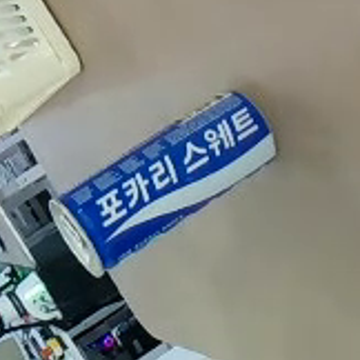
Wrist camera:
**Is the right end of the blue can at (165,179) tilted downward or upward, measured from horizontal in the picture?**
up

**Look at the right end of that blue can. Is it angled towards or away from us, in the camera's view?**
away

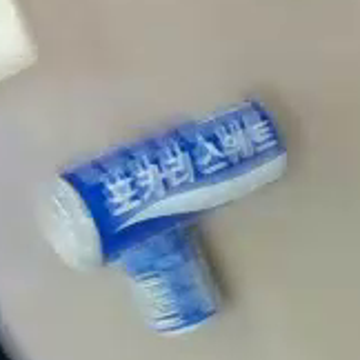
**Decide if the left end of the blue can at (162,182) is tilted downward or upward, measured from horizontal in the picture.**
down

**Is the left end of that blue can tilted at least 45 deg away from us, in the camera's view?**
no

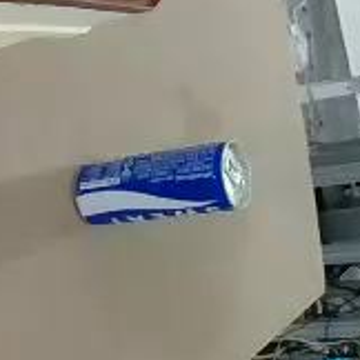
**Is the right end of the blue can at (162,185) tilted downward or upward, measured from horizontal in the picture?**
up

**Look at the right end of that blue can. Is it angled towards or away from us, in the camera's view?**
towards

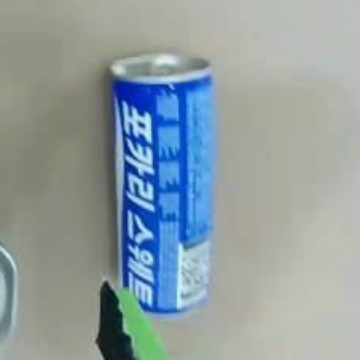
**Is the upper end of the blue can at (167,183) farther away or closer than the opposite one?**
closer

